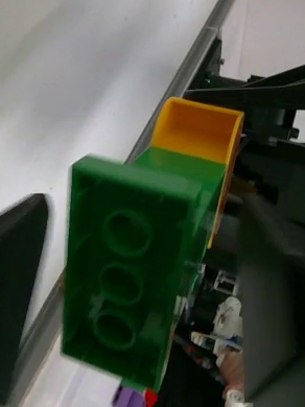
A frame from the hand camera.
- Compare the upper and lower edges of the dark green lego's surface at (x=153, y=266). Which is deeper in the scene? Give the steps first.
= Normal (right, down, forward): x=-0.31, y=0.40, z=-0.86
Result: Lower
